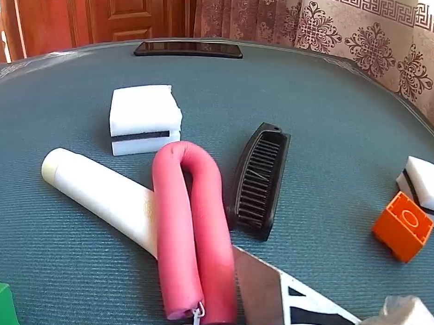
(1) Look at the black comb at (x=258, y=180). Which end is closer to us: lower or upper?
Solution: lower
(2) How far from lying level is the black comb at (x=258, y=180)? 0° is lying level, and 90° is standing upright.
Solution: 2 degrees
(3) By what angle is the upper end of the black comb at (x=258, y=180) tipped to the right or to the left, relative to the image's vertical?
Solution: 14 degrees right
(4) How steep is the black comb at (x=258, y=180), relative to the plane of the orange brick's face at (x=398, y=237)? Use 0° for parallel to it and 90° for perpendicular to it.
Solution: 55 degrees
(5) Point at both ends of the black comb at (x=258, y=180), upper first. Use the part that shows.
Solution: (x=271, y=124) and (x=244, y=236)
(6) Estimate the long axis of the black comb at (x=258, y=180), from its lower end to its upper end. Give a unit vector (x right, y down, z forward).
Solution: x=0.25, y=-0.57, z=0.78
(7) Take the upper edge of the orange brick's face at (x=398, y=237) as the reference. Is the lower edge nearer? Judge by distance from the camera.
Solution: no
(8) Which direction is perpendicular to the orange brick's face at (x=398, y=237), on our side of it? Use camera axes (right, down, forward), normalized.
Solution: x=-0.76, y=0.30, z=-0.58
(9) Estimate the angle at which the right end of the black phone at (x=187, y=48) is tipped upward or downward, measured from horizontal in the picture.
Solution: 2 degrees down
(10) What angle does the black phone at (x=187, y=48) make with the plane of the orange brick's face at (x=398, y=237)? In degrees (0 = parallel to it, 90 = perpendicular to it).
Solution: 50 degrees
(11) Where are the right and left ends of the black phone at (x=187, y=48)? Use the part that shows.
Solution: (x=242, y=52) and (x=133, y=48)
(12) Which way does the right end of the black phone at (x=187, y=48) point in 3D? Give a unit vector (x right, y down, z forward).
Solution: x=1.00, y=0.07, z=0.05
